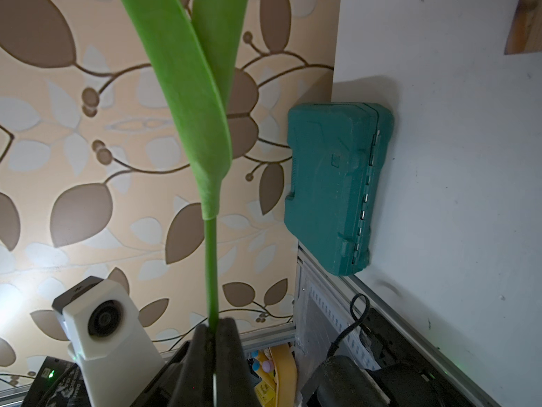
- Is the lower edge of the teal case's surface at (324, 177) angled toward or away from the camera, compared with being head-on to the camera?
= Away.
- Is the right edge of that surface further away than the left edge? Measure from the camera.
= No.
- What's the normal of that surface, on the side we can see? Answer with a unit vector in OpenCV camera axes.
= [-0.90, 0.18, -0.39]
